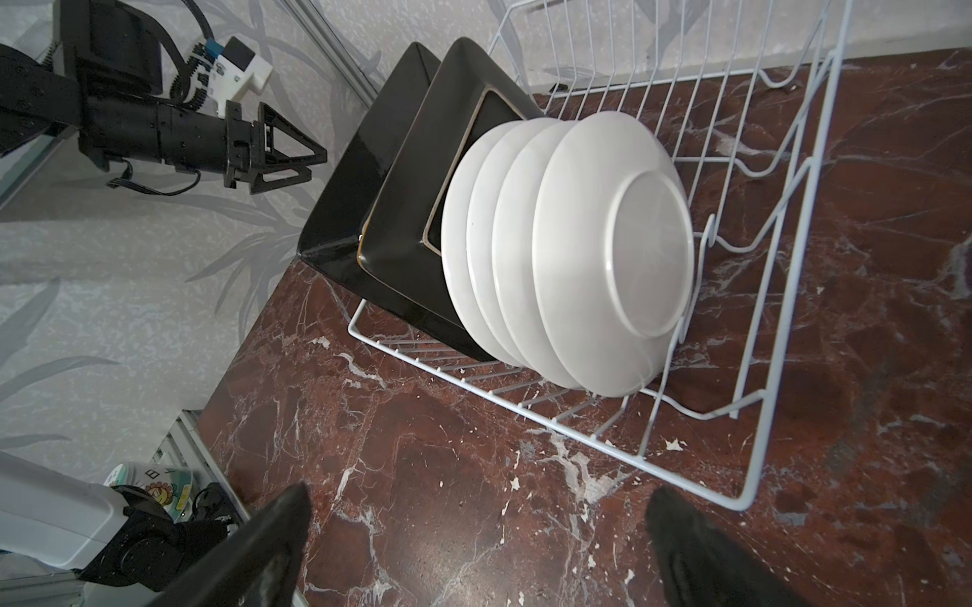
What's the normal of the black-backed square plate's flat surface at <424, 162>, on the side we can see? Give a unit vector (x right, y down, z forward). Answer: [0.21, -0.16, -0.96]
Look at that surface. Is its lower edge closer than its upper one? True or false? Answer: true
